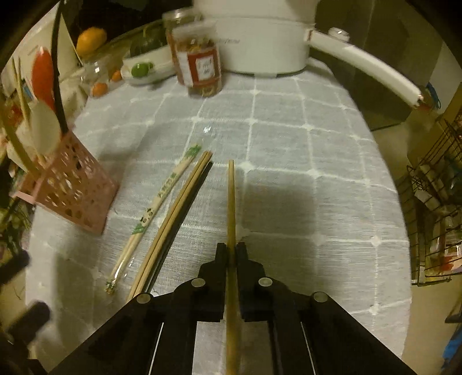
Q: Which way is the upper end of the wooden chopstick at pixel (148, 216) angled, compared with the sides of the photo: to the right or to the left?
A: Right.
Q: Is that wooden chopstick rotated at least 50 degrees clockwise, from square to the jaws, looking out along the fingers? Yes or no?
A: No.
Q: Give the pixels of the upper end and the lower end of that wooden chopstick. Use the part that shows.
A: (198, 144) and (107, 292)
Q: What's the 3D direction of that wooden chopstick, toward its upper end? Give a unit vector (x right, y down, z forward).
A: (0.47, -0.80, 0.38)
